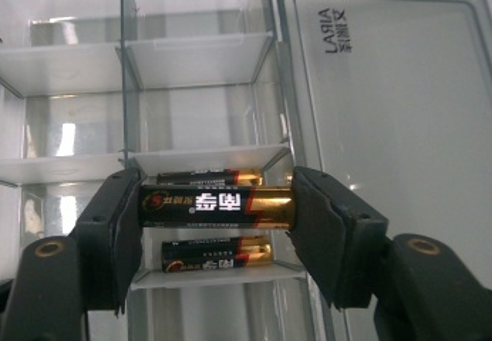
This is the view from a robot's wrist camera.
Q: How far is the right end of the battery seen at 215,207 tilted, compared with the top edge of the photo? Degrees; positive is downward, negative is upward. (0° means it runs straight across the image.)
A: 1
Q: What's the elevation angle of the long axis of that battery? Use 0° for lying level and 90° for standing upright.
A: 0 degrees
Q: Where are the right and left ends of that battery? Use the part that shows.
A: 293,208 and 139,205
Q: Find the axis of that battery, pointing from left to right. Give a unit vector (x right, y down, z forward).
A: (0.99, 0.02, 0.17)
